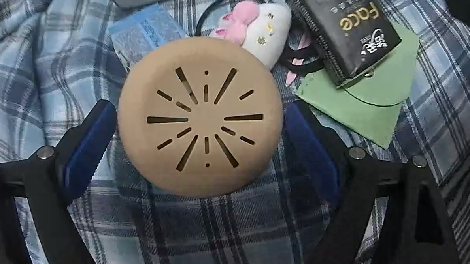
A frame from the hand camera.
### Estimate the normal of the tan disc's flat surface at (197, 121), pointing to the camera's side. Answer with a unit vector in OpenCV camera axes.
[0.18, 0.09, -0.98]

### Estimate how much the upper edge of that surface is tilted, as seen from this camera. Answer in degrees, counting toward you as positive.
3

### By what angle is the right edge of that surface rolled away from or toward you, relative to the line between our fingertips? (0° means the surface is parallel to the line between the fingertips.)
away by 2°

